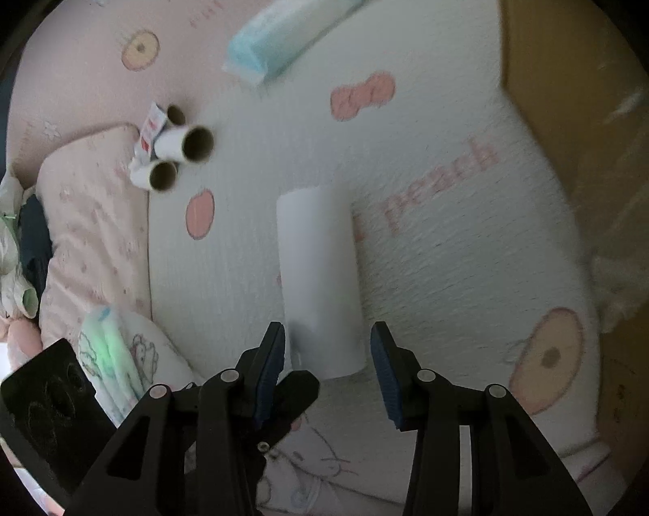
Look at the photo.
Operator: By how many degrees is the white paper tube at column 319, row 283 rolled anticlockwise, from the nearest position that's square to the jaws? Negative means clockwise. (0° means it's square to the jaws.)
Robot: 5
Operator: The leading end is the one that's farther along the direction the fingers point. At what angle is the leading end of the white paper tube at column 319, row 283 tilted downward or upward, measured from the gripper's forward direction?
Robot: 72 deg upward
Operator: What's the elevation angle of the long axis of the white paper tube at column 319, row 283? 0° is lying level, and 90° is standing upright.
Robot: 1 deg
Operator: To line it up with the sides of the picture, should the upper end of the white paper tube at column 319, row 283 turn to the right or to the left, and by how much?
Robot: turn it 5 deg to the right
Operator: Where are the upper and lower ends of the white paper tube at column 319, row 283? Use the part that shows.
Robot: column 312, row 187 and column 328, row 379
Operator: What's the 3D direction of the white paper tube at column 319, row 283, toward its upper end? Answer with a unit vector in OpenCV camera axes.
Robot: x=-0.08, y=-0.99, z=0.08
